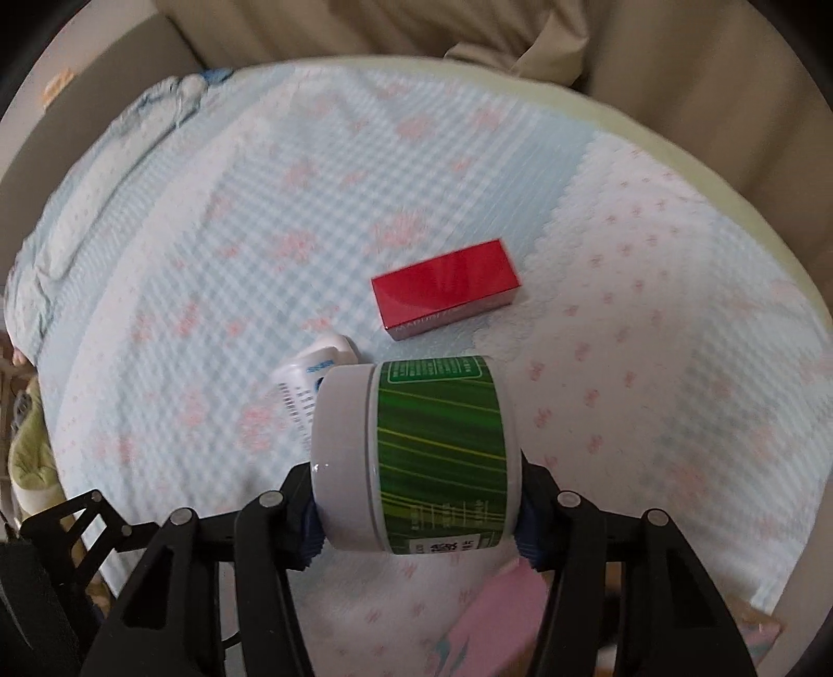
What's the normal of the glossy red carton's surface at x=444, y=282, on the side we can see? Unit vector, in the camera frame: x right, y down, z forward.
(-0.13, -0.24, -0.96)
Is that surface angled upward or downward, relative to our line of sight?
upward
